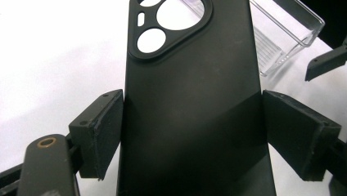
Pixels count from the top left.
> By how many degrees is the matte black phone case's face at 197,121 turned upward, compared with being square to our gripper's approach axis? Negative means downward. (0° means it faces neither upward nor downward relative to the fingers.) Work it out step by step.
Normal (right, down, forward): x=-0.11, y=-0.25, z=-0.96
Fingers: x=0.00, y=-0.30, z=0.95
Result: 32
